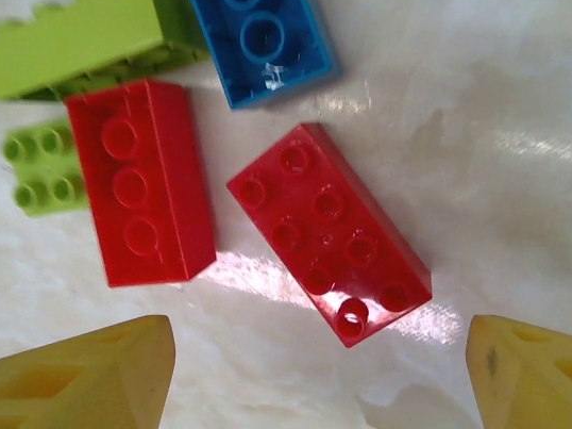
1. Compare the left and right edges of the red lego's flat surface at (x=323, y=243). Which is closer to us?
Right
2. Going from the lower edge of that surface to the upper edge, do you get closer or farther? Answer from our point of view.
Closer
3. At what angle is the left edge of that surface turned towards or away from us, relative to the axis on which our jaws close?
Away by 13 degrees
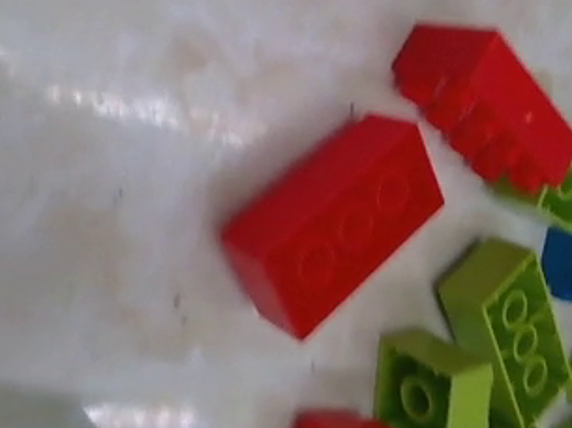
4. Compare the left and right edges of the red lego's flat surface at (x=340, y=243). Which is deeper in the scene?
Right
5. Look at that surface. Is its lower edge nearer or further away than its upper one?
Further away
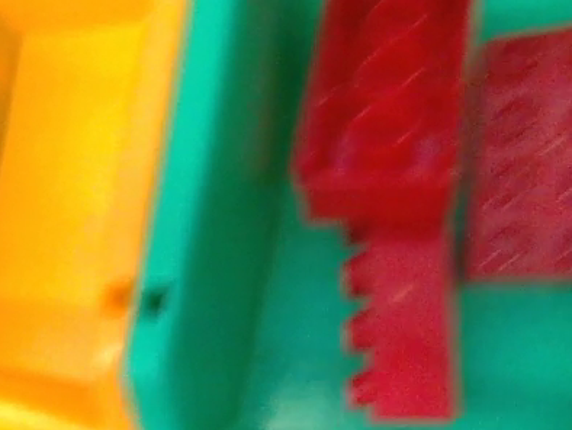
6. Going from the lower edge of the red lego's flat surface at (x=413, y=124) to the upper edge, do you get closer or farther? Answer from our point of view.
Farther
